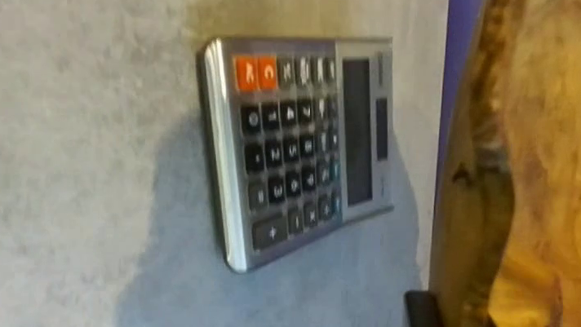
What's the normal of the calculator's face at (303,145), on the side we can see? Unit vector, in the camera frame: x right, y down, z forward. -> [0.83, 0.05, -0.56]
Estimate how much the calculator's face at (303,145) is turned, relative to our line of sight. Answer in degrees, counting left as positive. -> -57
